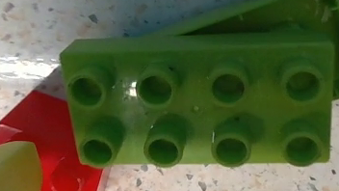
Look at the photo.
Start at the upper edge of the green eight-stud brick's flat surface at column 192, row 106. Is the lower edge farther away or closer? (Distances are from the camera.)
Farther away.
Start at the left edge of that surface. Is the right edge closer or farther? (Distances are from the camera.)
Closer.
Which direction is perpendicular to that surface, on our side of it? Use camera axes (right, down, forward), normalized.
x=-0.19, y=0.48, z=-0.86
